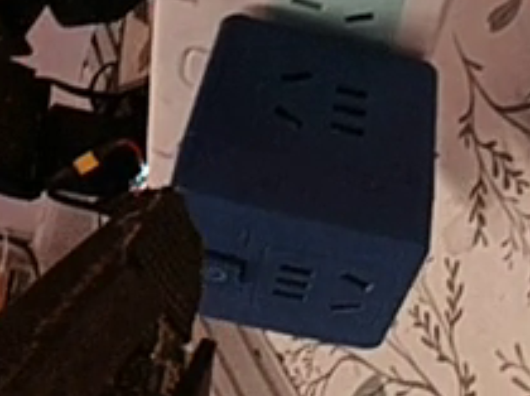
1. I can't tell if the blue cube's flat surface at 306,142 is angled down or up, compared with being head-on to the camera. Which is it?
up
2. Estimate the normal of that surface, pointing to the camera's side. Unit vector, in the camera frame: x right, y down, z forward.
(0.10, -0.56, -0.83)
